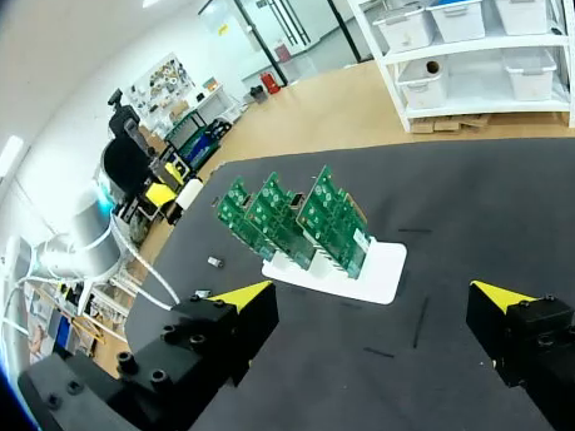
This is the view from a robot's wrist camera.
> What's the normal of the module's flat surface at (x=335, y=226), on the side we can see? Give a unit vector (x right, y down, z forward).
[0.68, 0.05, -0.73]
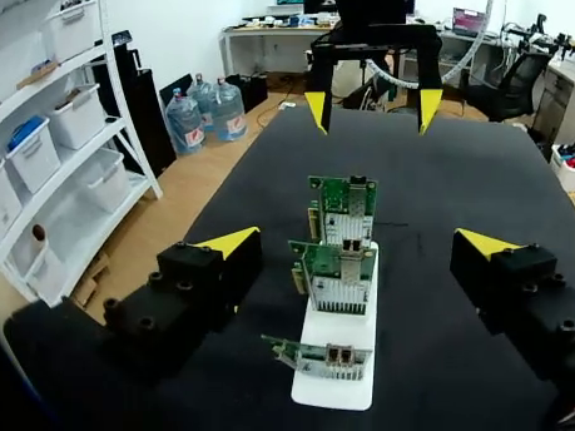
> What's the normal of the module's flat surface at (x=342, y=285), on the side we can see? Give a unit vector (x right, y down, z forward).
[-0.26, 0.72, -0.65]
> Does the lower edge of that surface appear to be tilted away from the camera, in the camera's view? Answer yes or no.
Yes.
